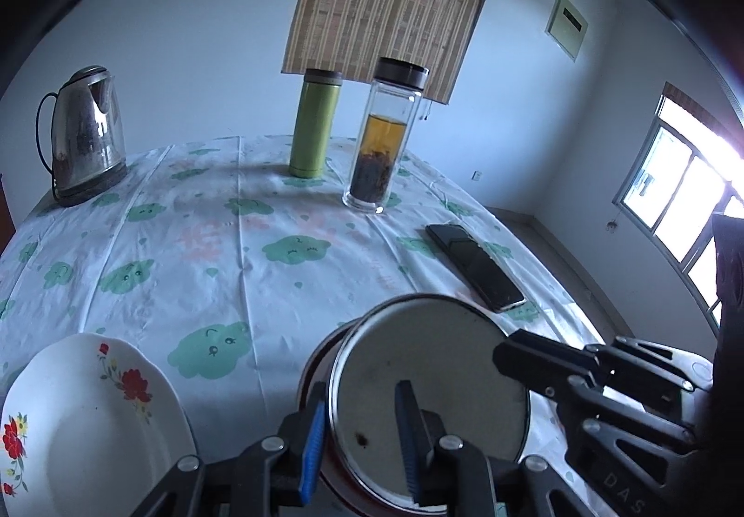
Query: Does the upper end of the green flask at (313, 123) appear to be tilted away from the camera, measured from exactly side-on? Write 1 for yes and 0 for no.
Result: 0
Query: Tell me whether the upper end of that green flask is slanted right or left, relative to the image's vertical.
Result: right
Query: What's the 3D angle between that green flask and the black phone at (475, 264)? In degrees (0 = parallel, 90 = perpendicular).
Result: 87 deg
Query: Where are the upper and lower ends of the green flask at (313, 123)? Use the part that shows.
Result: (324, 70) and (304, 178)
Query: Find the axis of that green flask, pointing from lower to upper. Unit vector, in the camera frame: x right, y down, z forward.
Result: [0.24, -0.78, -0.57]
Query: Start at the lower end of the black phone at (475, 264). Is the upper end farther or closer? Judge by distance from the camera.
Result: farther
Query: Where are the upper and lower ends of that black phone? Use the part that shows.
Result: (433, 219) and (513, 312)
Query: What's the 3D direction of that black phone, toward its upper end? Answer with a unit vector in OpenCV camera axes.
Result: [-0.44, -0.65, 0.62]
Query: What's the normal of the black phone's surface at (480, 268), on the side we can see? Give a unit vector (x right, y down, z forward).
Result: [0.25, -0.75, -0.61]
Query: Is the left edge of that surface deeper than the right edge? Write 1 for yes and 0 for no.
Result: 0
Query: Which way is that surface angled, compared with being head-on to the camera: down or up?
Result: up
